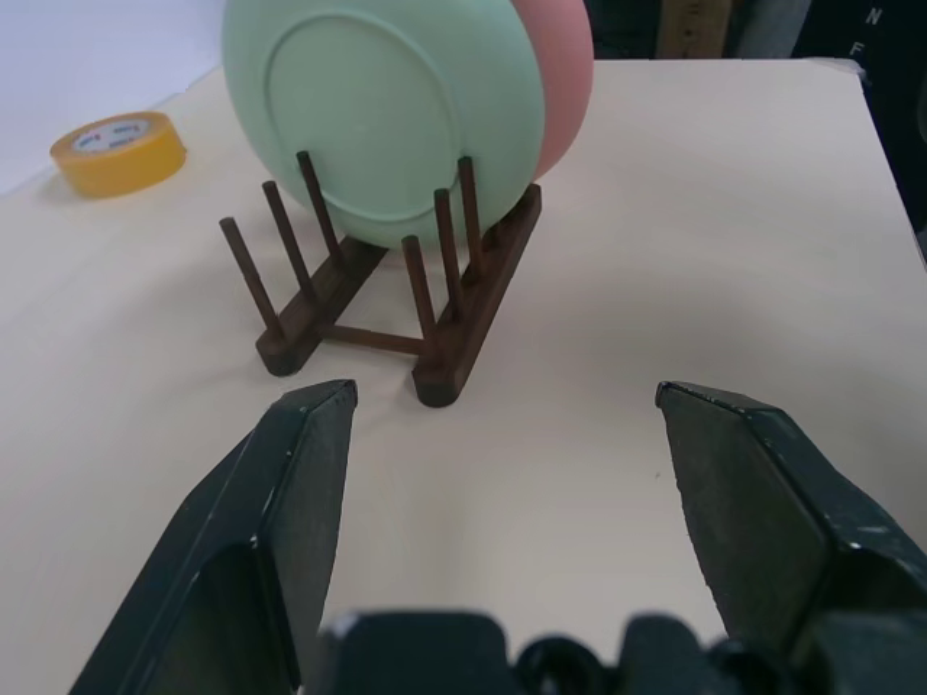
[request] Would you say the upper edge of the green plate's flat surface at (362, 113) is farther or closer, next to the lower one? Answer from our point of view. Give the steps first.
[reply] Normal (right, down, forward): x=-0.31, y=0.69, z=-0.65
Result: closer
